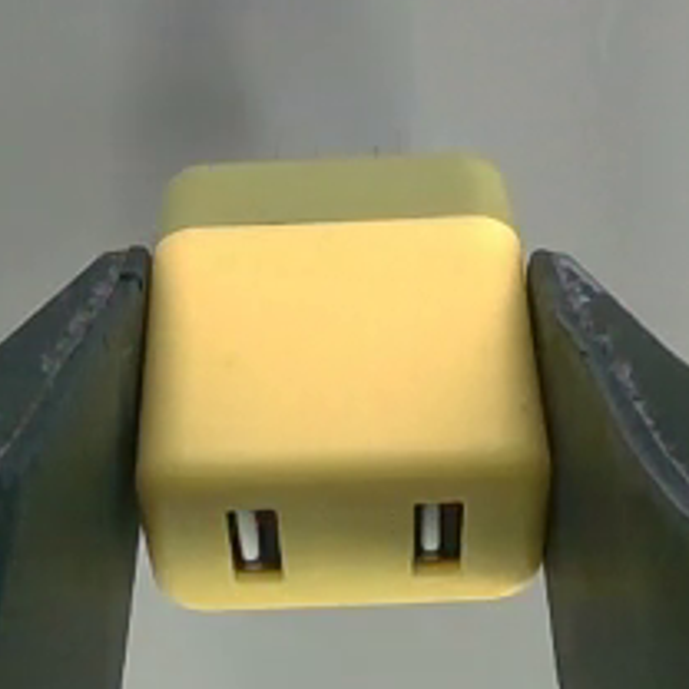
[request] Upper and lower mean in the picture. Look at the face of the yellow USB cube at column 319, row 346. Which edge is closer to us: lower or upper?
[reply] the lower edge
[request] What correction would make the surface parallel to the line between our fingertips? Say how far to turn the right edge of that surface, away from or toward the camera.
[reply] turn it away from the camera by 2 degrees
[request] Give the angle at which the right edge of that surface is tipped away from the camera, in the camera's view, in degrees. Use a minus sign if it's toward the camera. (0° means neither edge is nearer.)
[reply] -4
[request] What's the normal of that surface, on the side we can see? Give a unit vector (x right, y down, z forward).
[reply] x=-0.04, y=-0.56, z=-0.83
